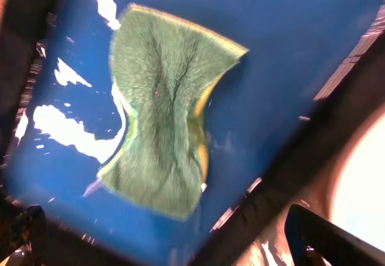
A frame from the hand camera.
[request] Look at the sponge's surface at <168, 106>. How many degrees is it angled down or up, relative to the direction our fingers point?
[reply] up by 7°
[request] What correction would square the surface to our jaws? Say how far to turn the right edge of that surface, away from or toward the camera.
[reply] turn it away from the camera by 5°
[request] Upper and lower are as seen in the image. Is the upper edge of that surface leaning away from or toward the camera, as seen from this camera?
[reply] toward
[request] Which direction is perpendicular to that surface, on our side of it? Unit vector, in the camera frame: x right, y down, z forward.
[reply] (0.02, 0.32, -0.95)
